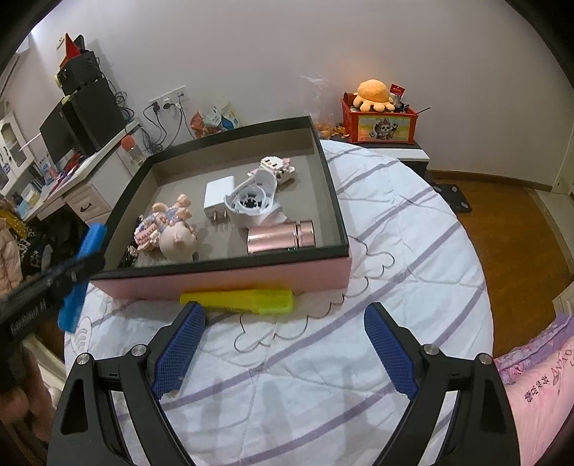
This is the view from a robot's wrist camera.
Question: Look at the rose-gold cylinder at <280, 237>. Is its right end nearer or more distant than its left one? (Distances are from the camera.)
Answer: Nearer

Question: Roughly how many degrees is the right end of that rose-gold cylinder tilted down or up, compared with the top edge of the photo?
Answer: Up by 8°

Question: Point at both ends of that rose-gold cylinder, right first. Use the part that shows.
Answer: <314, 232> and <246, 241>

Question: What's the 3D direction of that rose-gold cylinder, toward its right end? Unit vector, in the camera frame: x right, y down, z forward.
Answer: (0.98, -0.14, -0.11)

